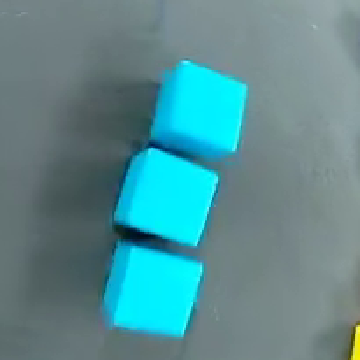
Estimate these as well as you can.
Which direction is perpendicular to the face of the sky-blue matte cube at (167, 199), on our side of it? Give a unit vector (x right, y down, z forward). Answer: [0.32, -0.05, -0.95]
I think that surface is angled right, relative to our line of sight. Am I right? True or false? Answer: true
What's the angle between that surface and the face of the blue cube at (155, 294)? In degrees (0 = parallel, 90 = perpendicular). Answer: 1 degree
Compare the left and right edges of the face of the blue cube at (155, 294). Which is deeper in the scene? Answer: right
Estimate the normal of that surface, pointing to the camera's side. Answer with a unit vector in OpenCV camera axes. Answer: [0.33, -0.05, -0.94]
